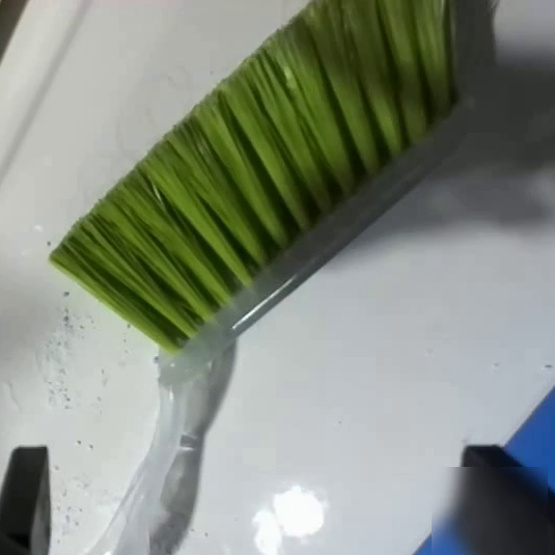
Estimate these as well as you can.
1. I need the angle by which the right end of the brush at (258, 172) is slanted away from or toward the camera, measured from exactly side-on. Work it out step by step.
Ends: right (459, 8); left (89, 309)
Axis, left to right (right, down, forward): [0.80, -0.60, -0.10]
Result: 3 deg toward
